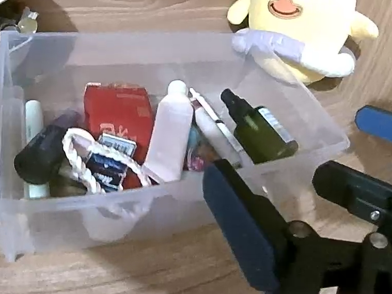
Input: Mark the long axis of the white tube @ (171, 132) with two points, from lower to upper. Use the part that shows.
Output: (160, 183) and (179, 80)
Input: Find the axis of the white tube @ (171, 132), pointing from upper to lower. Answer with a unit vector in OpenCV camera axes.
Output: [-0.03, 0.58, -0.81]
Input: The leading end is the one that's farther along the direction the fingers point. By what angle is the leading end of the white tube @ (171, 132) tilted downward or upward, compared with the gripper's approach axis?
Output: up by 10°
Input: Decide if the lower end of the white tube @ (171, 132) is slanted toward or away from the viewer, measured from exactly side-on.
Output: toward
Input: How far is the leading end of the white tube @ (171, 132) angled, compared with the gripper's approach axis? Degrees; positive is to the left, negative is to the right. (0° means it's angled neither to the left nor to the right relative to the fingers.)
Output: -20
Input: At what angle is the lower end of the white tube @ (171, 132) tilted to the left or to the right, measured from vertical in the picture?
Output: left by 10°
